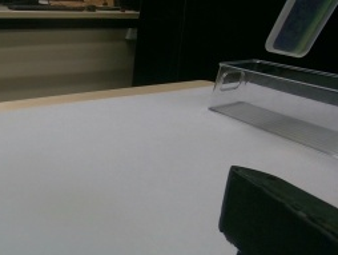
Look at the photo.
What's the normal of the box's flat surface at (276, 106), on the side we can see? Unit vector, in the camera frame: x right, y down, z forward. [-0.67, 0.18, -0.72]
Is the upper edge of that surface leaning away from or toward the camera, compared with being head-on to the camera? Toward
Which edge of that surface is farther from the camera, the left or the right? Left
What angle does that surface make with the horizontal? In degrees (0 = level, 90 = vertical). 88°
